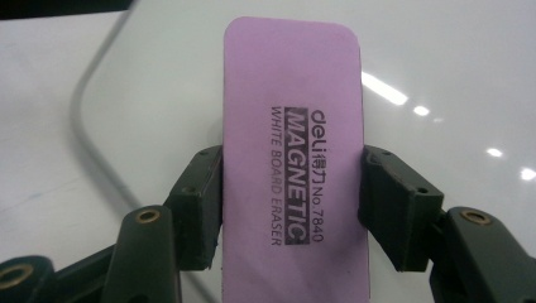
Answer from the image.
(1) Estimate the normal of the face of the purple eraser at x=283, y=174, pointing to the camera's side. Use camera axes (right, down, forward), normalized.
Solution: (0.10, -0.08, -0.99)
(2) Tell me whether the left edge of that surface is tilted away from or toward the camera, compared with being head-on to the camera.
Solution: Toward.
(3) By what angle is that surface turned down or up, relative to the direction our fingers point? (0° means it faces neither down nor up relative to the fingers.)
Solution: Up by 23 degrees.
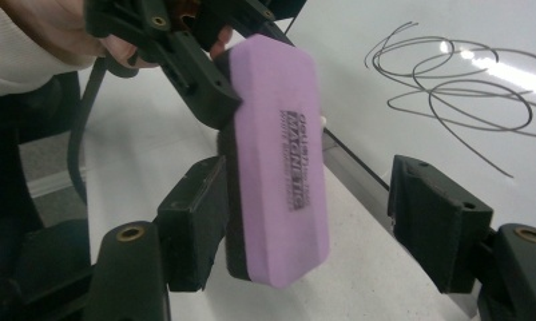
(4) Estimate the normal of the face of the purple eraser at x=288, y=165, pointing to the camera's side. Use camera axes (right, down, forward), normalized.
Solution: (0.64, -0.09, -0.77)
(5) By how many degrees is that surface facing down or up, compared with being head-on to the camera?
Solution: Up by 6 degrees.
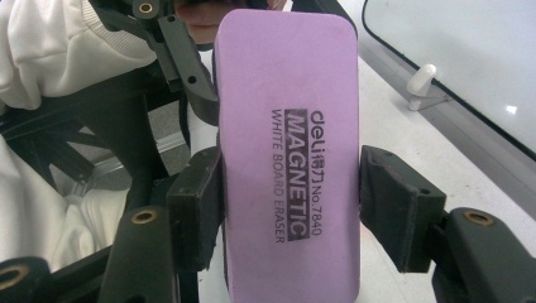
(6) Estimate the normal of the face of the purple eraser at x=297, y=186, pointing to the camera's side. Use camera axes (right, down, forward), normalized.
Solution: (0.18, 0.03, -0.98)
